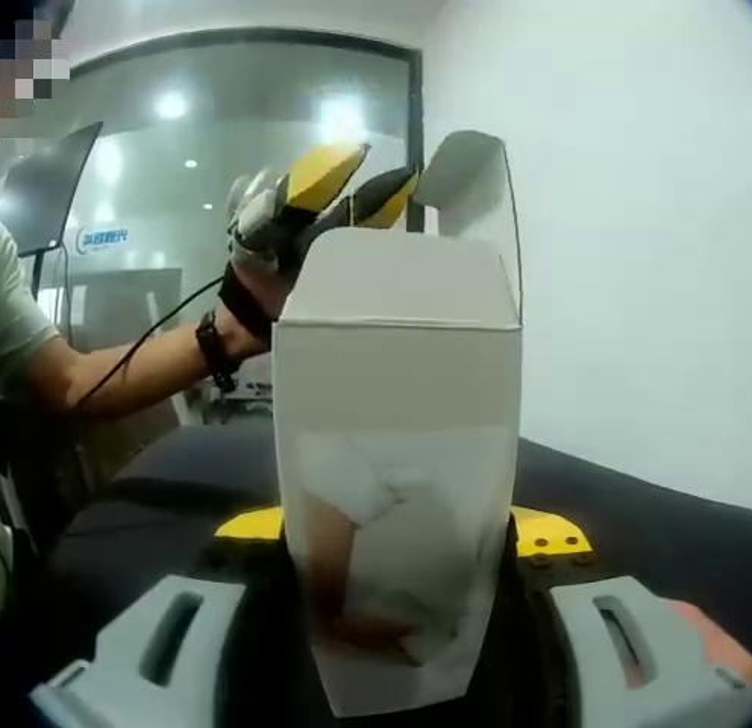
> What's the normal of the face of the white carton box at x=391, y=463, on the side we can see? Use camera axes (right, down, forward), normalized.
(0.06, 0.01, -1.00)
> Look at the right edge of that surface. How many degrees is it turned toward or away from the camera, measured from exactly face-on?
6 degrees away from the camera.
